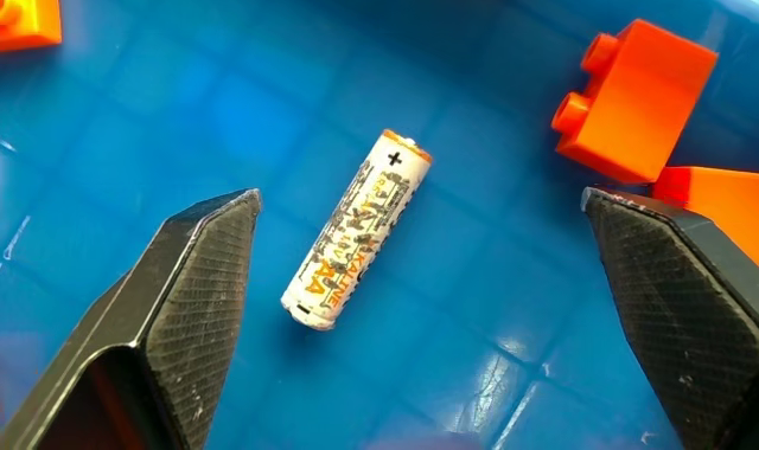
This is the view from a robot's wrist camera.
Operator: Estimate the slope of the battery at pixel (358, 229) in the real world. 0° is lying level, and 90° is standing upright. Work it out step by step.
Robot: Ends: upper (413, 141); lower (299, 322)
Axis, lower to upper (right, down, forward): x=0.53, y=-0.84, z=-0.08
Up: x=-0.05, y=0.07, z=-1.00
Result: 1 deg
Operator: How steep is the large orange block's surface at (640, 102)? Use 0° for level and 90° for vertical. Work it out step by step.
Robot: Normal (right, down, forward): x=-0.10, y=0.12, z=-0.99
Up: x=-0.05, y=0.07, z=-1.00
Result: 4 deg
